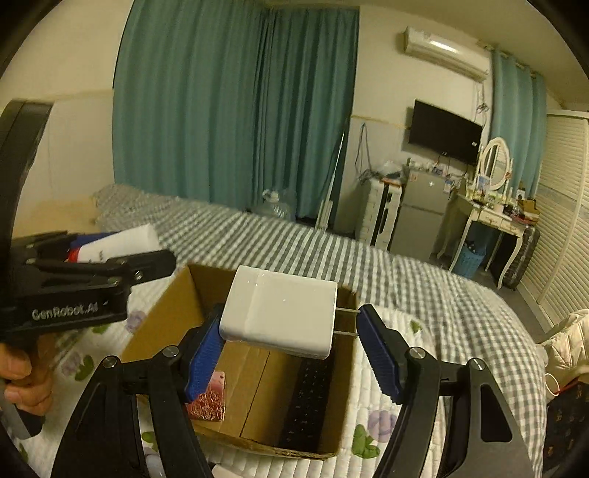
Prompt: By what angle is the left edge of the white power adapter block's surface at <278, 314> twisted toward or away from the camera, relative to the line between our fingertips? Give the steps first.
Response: Normal (right, down, forward): x=0.10, y=-0.59, z=-0.80
Line between the fingertips: x=1.00, y=0.00, z=0.00
Result: 5° toward

